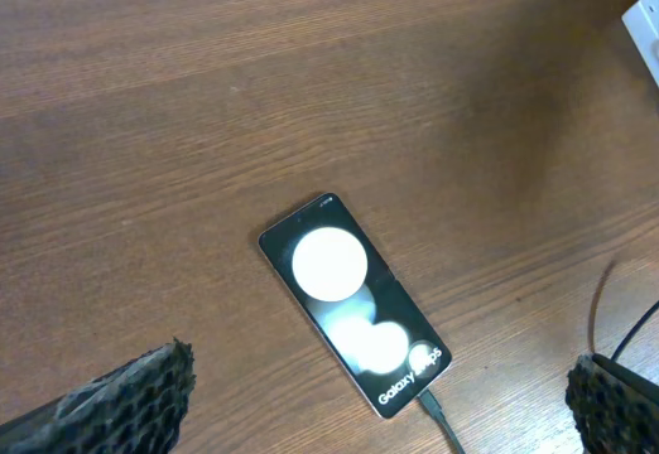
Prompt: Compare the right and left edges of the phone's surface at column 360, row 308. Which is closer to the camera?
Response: Left.

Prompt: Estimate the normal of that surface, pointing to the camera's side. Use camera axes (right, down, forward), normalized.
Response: x=0.09, y=-0.23, z=-0.97

